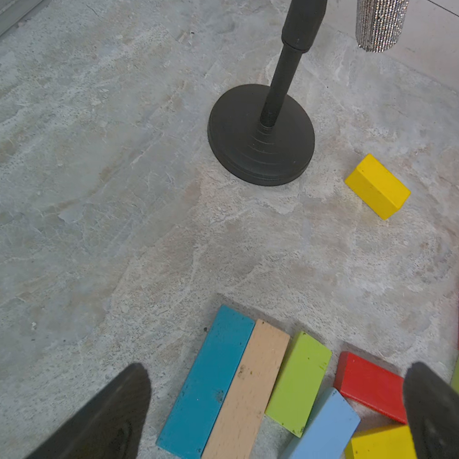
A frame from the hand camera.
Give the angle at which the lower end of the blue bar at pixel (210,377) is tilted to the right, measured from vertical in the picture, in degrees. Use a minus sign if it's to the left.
-24
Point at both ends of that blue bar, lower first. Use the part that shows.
(175,456) and (240,312)
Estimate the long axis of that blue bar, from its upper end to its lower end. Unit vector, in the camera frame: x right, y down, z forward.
[-0.46, 0.81, -0.36]
